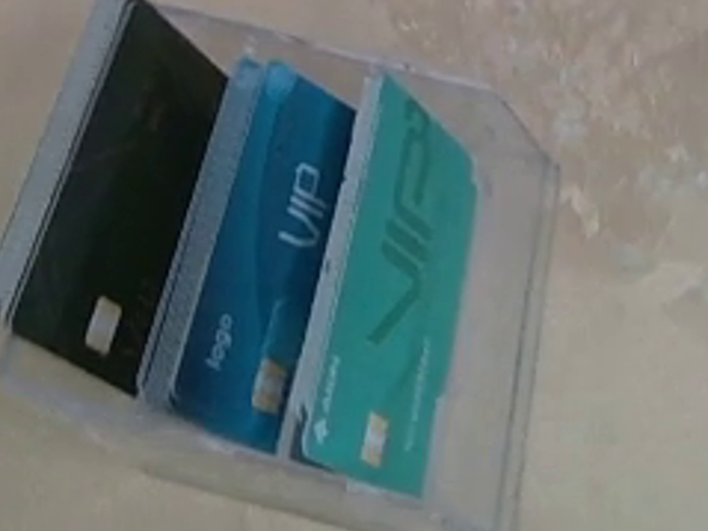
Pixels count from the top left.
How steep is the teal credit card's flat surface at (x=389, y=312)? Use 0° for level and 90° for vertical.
62°

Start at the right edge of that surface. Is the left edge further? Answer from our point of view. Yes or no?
No

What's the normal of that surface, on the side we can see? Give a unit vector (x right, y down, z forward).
[0.82, 0.01, -0.58]

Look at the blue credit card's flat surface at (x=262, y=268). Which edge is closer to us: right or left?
Left

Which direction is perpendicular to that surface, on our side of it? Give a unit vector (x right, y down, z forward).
[0.62, -0.09, -0.78]

